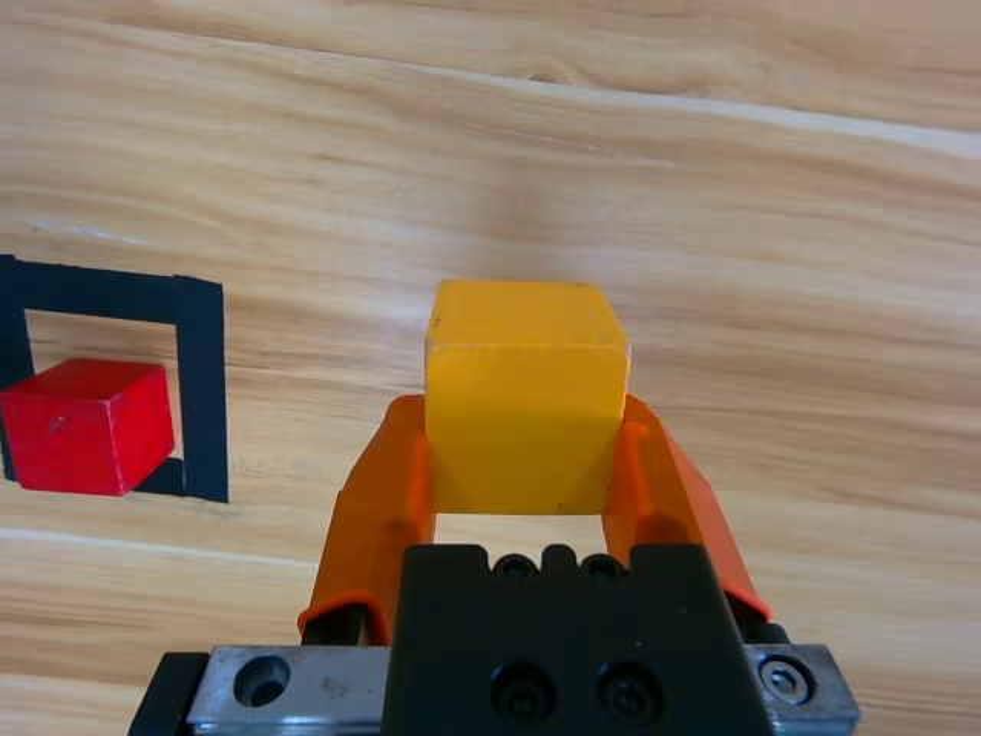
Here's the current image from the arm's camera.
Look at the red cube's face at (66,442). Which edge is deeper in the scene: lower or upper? lower
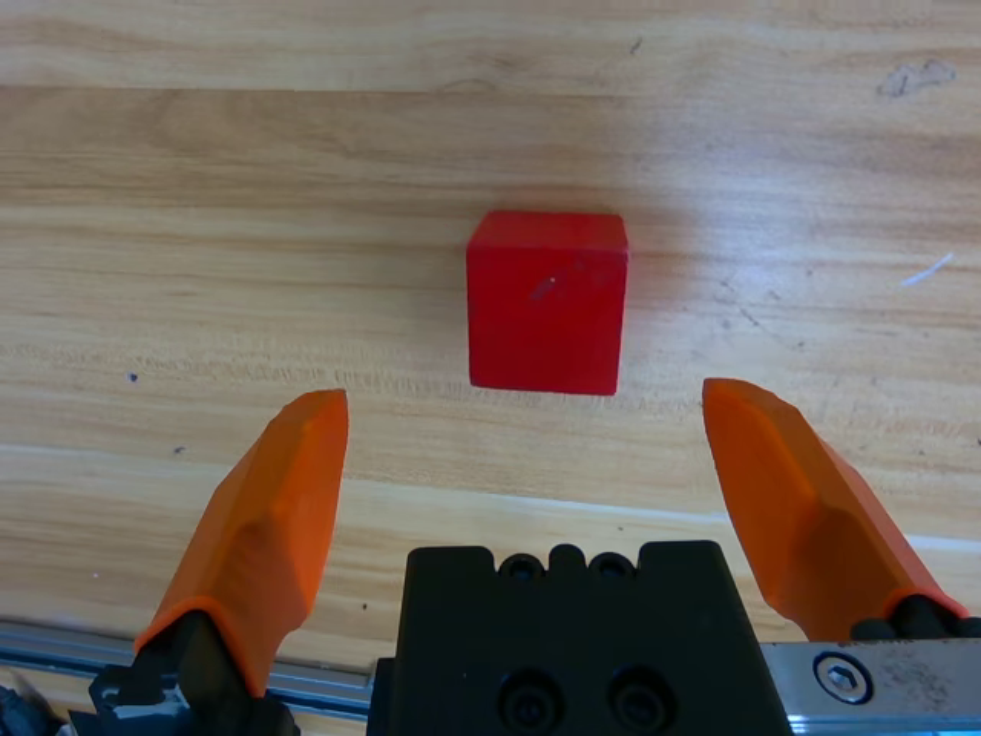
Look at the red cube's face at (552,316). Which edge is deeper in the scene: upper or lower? lower
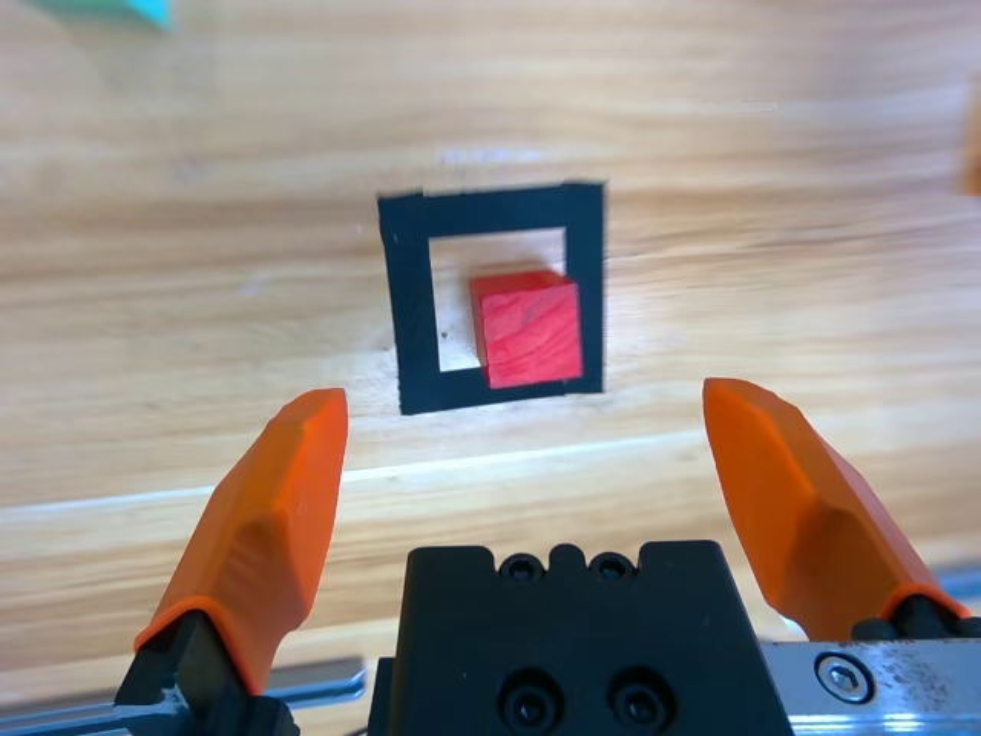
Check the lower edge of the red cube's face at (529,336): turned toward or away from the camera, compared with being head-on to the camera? away
